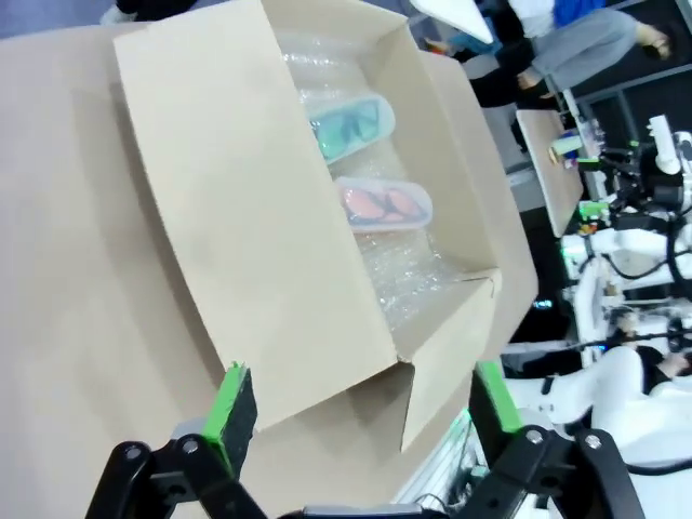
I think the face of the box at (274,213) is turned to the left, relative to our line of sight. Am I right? no
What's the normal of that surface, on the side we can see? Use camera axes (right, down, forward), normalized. [0.35, -0.05, -0.94]
